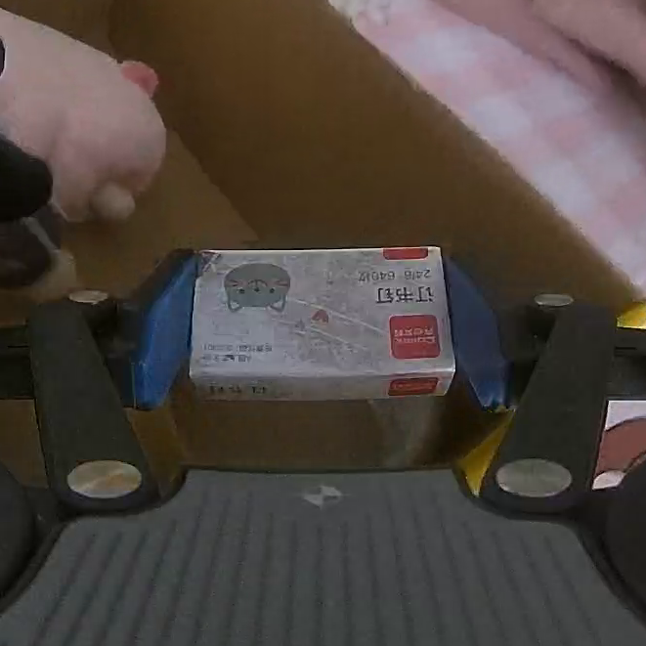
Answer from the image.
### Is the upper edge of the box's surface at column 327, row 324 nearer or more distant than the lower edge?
More distant.

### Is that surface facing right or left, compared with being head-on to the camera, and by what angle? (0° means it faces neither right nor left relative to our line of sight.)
4 degrees left.

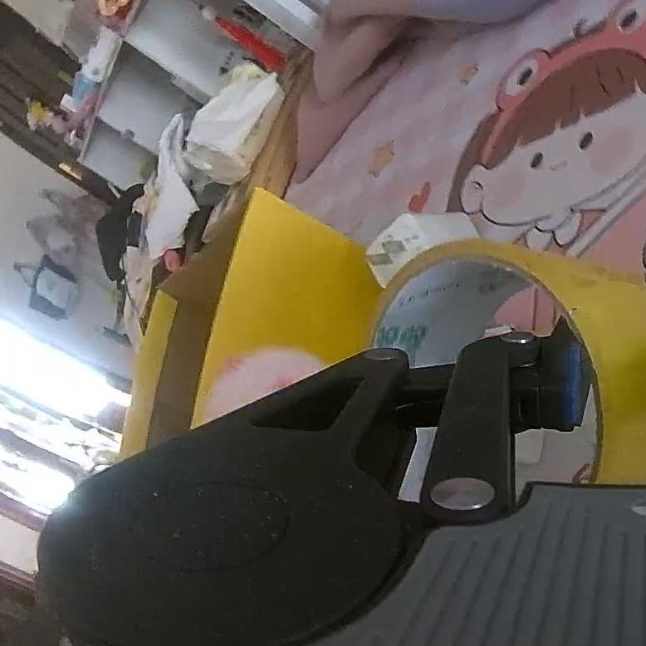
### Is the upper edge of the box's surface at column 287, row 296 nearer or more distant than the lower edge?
More distant.

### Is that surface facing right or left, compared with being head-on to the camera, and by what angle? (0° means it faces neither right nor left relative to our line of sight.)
27 degrees right.

